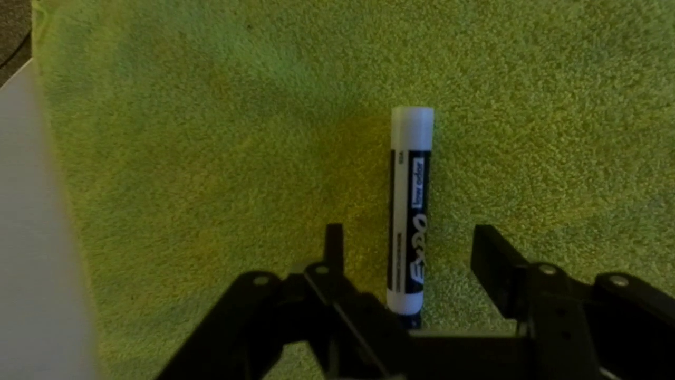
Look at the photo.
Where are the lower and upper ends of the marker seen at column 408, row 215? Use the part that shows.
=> column 404, row 328 and column 412, row 106
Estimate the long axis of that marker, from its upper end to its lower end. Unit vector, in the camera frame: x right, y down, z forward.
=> (-0.01, 0.99, 0.15)
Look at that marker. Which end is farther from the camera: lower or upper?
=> lower
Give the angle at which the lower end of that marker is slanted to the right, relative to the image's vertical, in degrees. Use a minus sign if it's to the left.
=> -2
